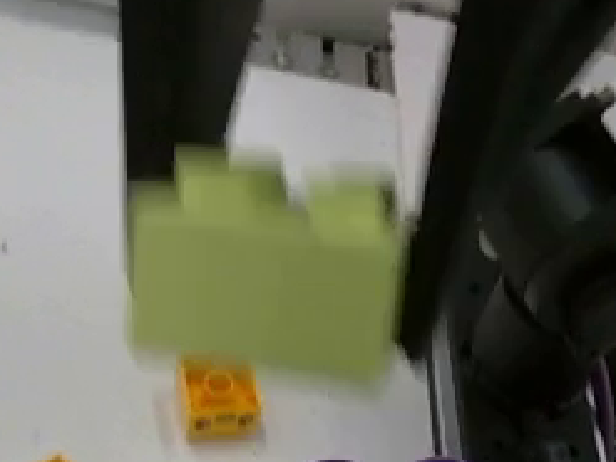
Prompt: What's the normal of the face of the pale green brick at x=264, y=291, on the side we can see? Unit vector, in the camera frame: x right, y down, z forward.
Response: x=-0.21, y=0.23, z=-0.95

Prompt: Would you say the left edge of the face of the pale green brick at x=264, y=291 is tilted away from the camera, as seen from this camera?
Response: yes

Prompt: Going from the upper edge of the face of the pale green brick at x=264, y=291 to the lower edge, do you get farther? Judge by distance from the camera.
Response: yes

